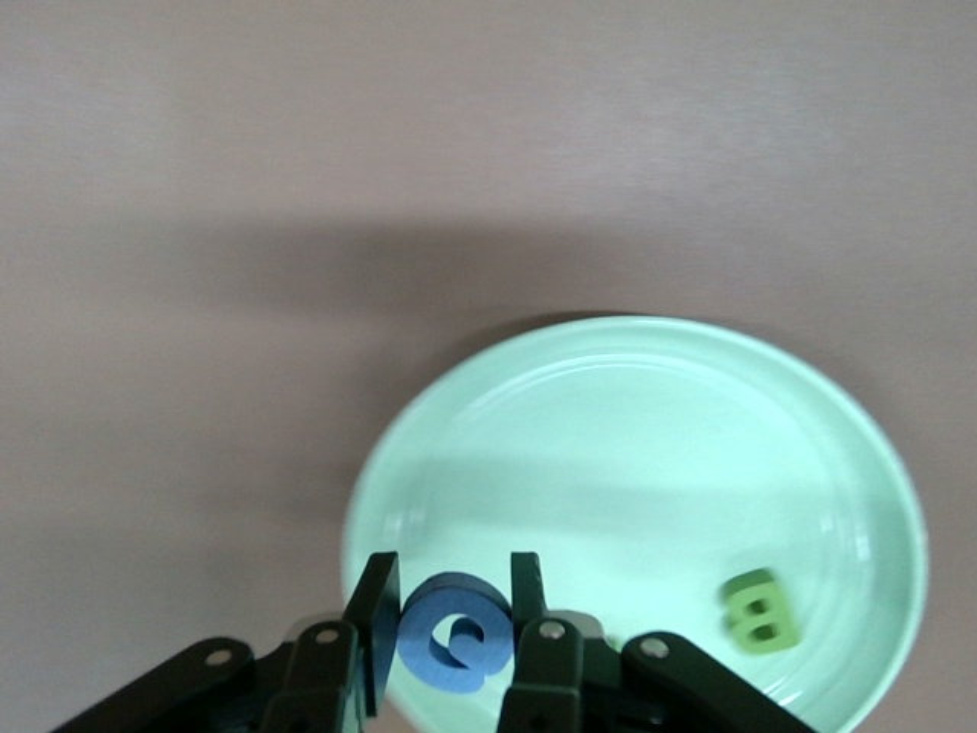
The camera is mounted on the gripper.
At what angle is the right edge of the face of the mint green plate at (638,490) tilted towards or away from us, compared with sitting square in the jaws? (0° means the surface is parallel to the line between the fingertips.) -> 7 degrees towards
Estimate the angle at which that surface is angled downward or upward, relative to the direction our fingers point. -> 9 degrees down
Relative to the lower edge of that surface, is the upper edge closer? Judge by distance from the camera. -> yes
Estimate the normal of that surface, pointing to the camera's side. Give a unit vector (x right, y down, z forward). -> [-0.12, 0.26, -0.96]
